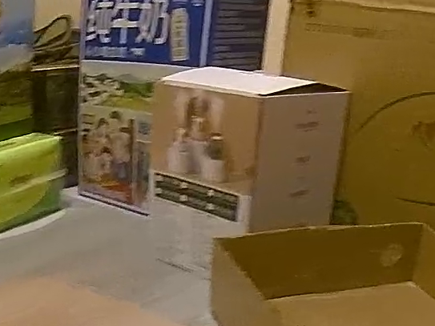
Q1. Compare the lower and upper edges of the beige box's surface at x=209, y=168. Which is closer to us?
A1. upper

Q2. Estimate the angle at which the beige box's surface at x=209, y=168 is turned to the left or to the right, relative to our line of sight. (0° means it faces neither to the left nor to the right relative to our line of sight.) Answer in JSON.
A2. {"direction": "left", "degrees": 44}

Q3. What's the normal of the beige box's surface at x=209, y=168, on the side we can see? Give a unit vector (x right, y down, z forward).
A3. (-0.67, 0.15, -0.72)

